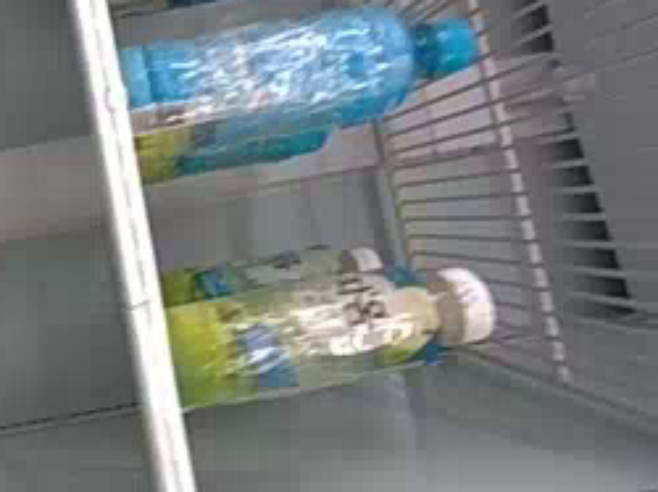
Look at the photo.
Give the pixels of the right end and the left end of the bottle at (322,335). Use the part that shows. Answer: (493,301) and (174,363)
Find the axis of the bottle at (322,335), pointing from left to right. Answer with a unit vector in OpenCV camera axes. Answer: x=0.92, y=-0.21, z=0.32
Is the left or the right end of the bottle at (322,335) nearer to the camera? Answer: The left end
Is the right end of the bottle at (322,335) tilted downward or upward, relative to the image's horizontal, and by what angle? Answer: Upward by 11°
